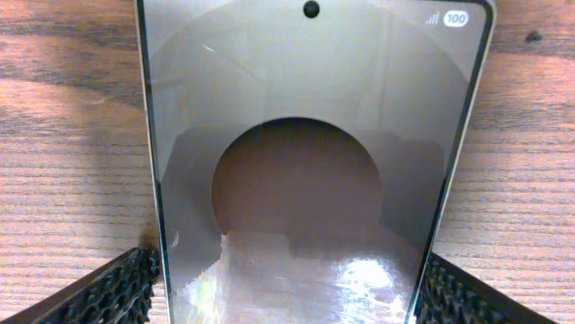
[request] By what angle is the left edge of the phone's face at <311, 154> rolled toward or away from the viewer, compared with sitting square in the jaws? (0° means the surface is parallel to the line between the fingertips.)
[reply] 0 deg
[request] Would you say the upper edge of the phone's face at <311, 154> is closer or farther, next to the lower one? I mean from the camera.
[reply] closer
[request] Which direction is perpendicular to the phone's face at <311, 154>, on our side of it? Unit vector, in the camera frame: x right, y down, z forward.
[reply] [-0.01, 0.33, -0.94]
